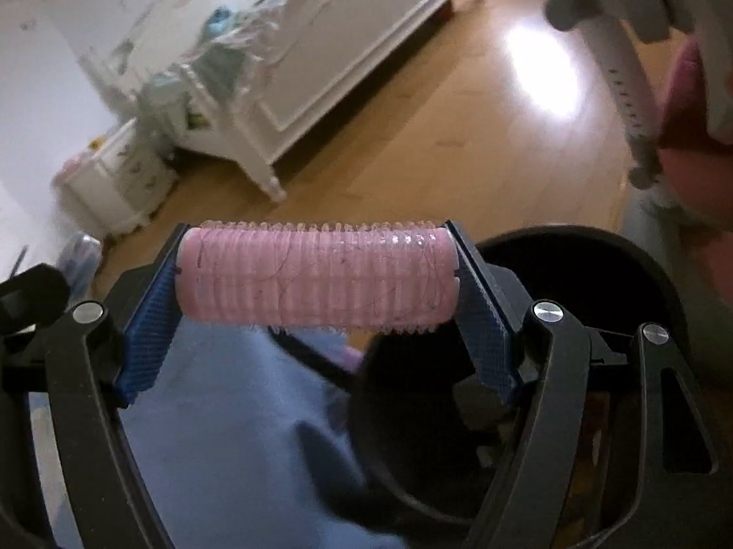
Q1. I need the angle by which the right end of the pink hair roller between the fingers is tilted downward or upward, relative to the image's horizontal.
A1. 2 degrees up

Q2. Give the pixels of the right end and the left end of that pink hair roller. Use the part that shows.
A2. (458,269) and (176,278)

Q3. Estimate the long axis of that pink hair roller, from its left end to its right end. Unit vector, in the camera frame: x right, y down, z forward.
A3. (1.00, -0.05, 0.04)

